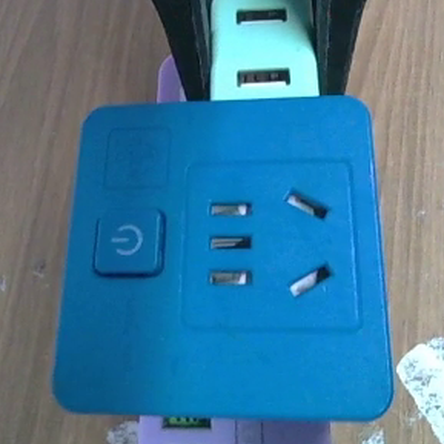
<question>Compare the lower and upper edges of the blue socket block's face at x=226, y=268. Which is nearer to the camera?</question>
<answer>lower</answer>
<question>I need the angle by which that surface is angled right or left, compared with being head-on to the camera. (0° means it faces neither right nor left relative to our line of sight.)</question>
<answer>left by 7 deg</answer>
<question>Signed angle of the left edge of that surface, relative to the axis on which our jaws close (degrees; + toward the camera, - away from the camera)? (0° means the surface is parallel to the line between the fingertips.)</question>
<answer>-8</answer>
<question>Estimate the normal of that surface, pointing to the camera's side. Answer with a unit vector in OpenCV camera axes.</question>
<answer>[-0.13, -0.25, -0.96]</answer>
